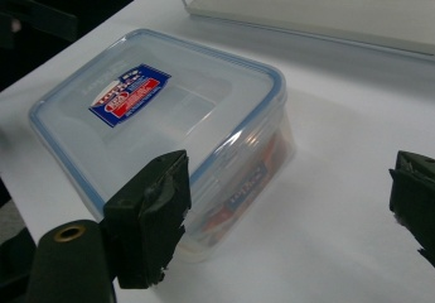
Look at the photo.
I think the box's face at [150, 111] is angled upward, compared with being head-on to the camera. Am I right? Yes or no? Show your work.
Normal (right, down, forward): [-0.41, -0.52, -0.75]
Result: Yes
